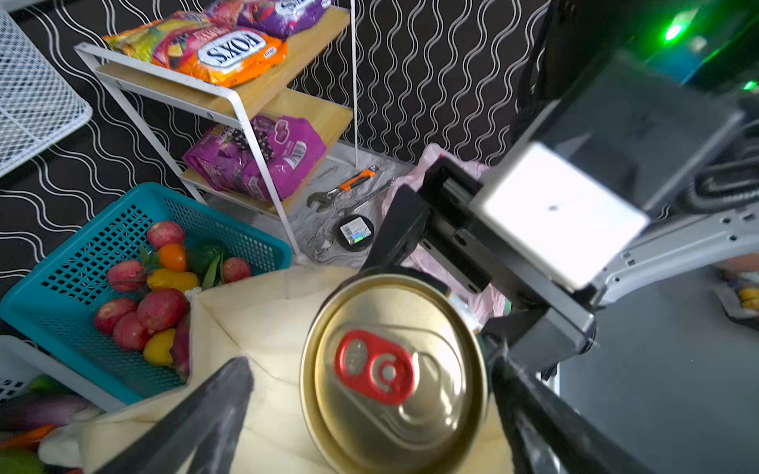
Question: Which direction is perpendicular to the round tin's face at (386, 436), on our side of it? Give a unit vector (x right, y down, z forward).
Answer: [-0.12, -0.26, -0.96]

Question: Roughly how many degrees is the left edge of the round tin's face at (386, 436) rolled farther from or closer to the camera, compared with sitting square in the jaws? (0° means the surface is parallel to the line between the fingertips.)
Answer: farther by 9°

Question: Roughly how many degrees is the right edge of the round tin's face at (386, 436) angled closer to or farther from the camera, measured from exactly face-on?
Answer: closer by 6°

